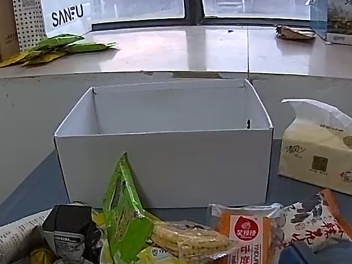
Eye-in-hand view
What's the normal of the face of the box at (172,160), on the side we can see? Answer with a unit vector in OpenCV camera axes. [-0.03, 0.45, -0.89]
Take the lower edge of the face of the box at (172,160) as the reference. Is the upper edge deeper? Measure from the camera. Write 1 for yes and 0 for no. 0
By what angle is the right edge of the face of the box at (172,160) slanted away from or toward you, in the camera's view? toward me by 3 degrees
